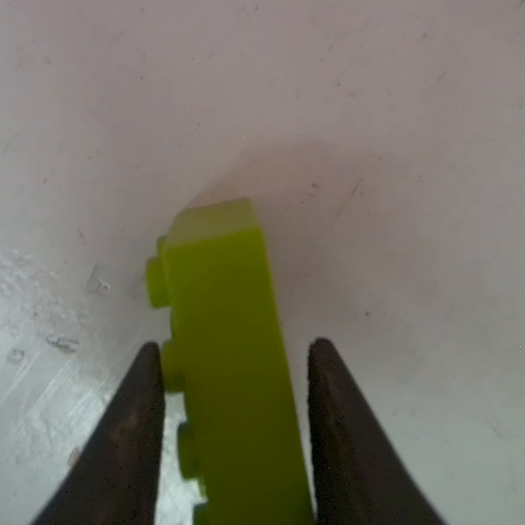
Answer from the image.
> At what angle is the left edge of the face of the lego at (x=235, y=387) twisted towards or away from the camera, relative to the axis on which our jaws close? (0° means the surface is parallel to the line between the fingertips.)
1 deg towards.
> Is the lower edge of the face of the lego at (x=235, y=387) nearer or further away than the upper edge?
Further away.
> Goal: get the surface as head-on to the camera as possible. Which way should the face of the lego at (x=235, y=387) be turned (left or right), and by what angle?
Turn it 3 deg left.
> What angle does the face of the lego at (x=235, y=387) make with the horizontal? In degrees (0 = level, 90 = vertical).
8 deg.
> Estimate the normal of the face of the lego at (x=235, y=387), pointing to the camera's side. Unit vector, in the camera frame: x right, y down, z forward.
[0.10, 0.15, -0.98]
